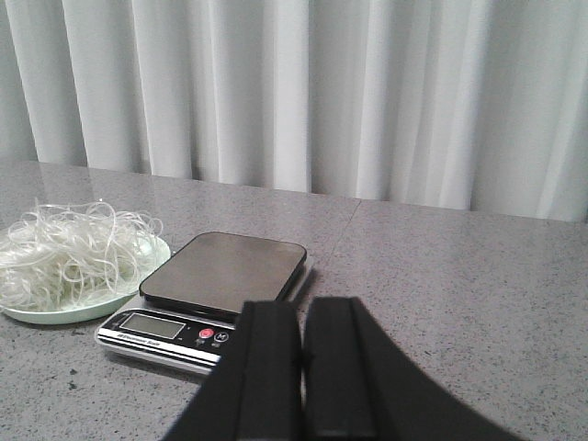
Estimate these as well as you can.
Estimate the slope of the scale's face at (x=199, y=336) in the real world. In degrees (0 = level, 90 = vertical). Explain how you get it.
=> Normal (right, down, forward): [-0.03, -0.87, -0.49]
Up: [0.01, -0.91, -0.41]
Result: 6°
